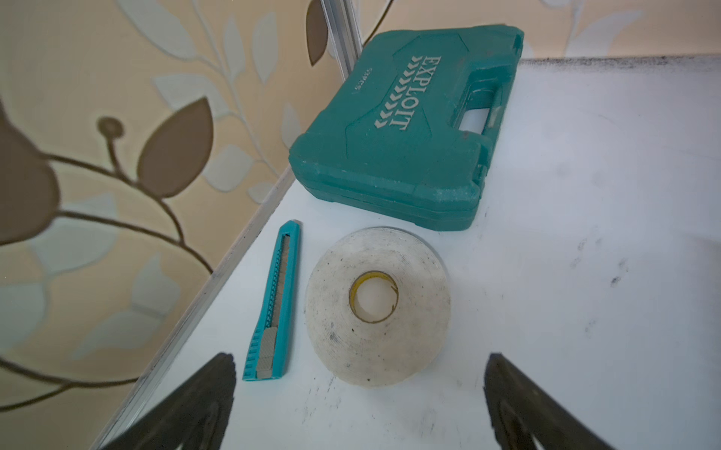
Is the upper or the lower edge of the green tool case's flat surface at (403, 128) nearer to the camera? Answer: the lower edge
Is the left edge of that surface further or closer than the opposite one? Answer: further
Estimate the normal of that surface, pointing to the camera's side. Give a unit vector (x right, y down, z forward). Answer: (-0.23, -0.52, -0.82)
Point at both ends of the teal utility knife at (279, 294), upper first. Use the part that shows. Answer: (292, 220) and (264, 381)
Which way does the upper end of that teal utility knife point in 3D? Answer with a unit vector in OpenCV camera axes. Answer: (-0.01, -0.81, 0.59)
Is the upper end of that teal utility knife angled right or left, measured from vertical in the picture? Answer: right
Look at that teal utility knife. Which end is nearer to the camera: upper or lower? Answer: the lower end
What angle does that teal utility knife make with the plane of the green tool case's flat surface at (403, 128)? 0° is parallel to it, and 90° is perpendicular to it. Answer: 3°
